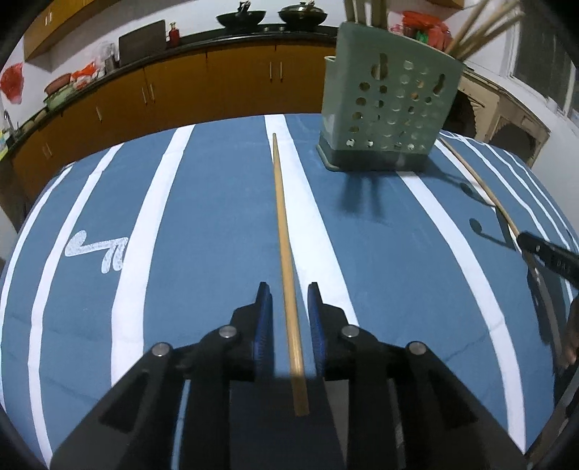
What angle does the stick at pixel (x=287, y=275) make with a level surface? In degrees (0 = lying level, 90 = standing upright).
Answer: 0°
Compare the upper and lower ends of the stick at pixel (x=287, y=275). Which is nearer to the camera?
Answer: the lower end
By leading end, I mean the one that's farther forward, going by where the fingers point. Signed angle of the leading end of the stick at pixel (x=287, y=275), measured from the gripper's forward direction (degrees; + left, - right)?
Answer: 6
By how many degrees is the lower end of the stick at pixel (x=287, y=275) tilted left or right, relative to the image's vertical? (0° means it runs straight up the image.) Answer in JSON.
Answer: {"direction": "right", "degrees": 6}
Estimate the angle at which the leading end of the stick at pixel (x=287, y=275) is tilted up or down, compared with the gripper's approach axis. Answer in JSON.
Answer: {"direction": "up", "degrees": 37}
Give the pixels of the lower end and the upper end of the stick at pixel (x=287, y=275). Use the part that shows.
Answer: (x=302, y=416) and (x=274, y=133)
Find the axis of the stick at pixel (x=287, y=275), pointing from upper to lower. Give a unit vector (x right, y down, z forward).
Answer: [0.09, 0.78, -0.62]
